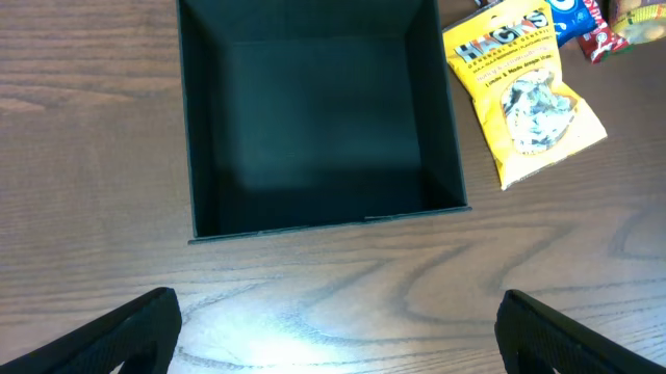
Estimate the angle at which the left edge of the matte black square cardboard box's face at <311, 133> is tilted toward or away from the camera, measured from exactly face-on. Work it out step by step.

Normal (right, down, forward): x=0.10, y=-0.09, z=-0.99
Result: toward by 2°

